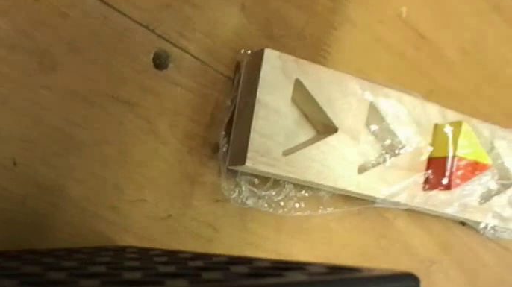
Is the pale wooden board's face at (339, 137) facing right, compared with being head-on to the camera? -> Yep.
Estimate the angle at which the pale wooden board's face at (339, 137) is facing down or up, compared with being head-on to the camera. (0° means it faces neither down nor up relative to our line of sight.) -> Up by 4 deg.
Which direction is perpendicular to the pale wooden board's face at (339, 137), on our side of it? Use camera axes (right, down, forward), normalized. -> x=0.66, y=-0.05, z=-0.75
